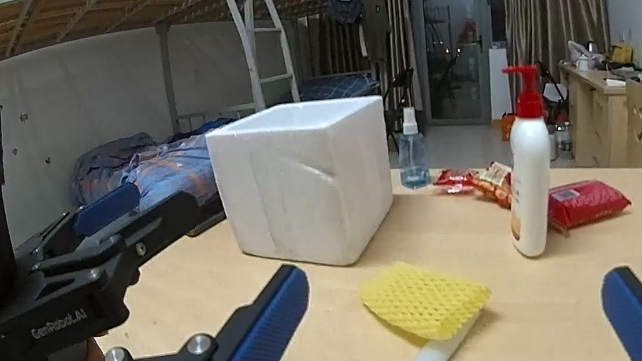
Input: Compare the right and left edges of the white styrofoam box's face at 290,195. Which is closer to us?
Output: the right edge
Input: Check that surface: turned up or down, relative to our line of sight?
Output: down
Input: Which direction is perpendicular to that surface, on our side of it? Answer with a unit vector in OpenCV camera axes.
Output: [-0.44, 0.39, -0.81]
